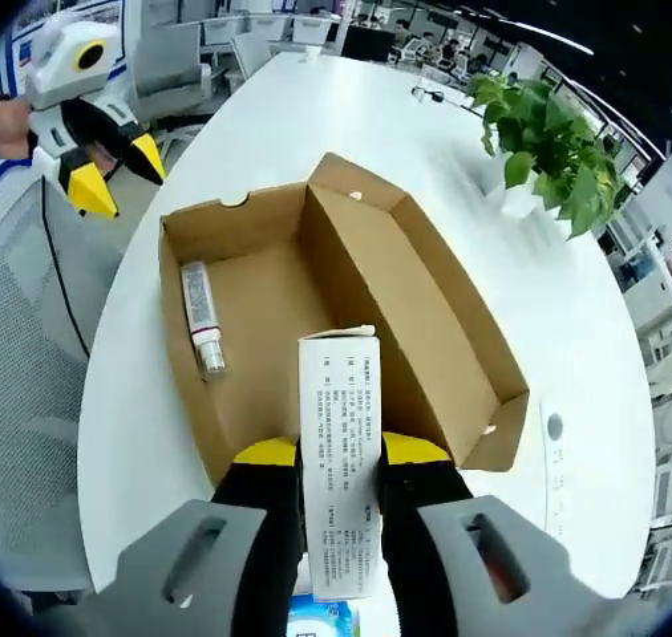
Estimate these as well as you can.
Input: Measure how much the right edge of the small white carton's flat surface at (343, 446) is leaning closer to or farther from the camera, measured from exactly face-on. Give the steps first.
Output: Normal (right, down, forward): x=0.02, y=-0.20, z=-0.98
Result: Farther by 3°
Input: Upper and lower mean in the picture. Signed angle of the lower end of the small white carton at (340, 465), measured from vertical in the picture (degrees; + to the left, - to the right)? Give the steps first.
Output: Ends: lower (344, 599); upper (337, 326)
Result: -1
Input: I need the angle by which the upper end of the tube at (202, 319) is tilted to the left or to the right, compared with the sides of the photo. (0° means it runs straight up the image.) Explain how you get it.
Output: Ends: upper (191, 262); lower (217, 374)
Result: Left by 13°
